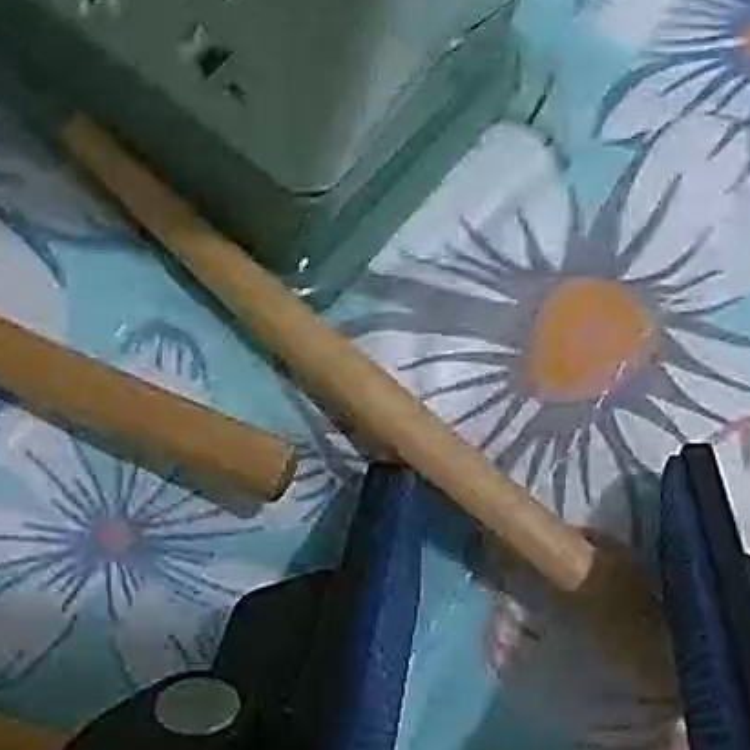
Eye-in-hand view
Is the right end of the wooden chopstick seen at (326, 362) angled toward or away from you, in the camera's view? Toward
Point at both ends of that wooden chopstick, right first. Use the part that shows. (601, 587) and (62, 124)
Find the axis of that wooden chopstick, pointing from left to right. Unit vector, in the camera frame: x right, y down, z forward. [0.76, 0.64, -0.13]
